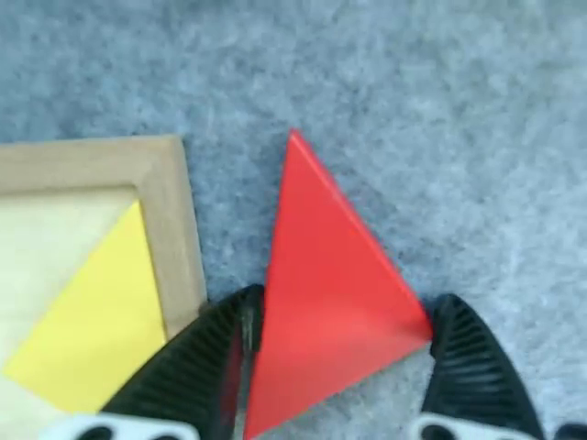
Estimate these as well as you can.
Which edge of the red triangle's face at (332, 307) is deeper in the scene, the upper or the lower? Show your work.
Normal (right, down, forward): [-0.05, 0.32, -0.95]
Result: lower
